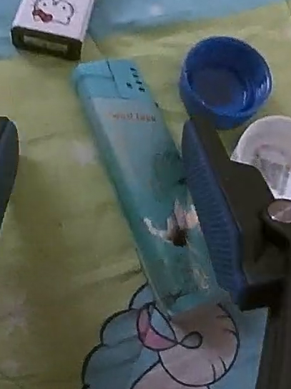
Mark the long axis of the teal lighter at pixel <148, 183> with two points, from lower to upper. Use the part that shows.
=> <194, 308> and <102, 56>
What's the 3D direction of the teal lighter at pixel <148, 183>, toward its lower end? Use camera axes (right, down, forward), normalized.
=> [0.33, 0.93, -0.17]
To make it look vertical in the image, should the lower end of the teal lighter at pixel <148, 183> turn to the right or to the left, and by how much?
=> Turn it to the left by 20°.
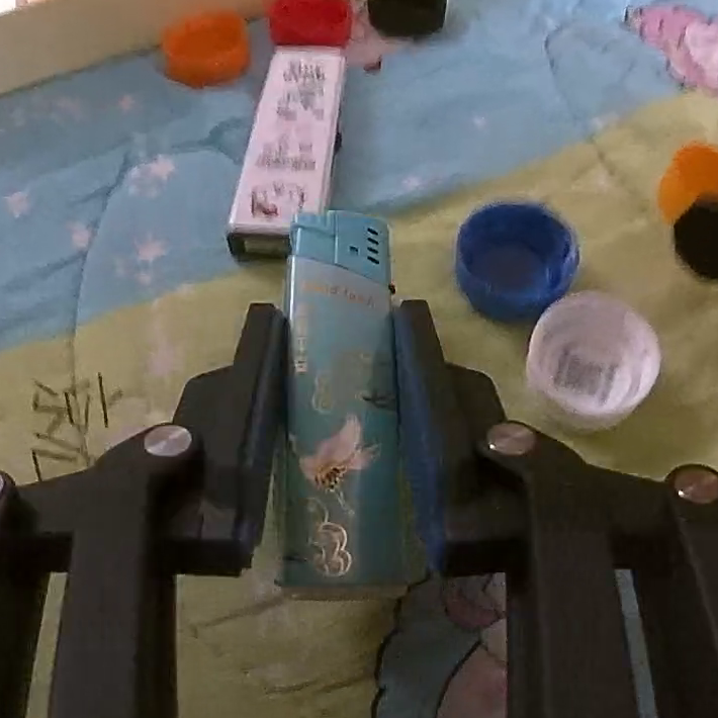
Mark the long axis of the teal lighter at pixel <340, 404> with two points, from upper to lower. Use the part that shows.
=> <342, 210> and <338, 596>
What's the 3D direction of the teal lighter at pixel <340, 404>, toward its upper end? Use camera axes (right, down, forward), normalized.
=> [-0.01, -0.94, 0.35]
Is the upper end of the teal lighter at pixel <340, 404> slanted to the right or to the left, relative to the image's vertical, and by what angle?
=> To the right by 1°.
